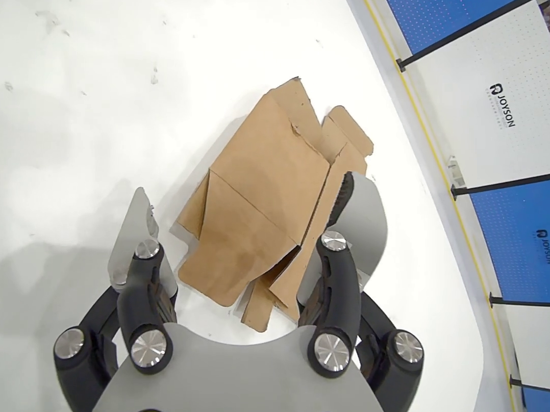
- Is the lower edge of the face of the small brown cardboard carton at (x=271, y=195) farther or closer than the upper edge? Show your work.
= Normal (right, down, forward): [0.61, -0.12, -0.78]
Result: closer
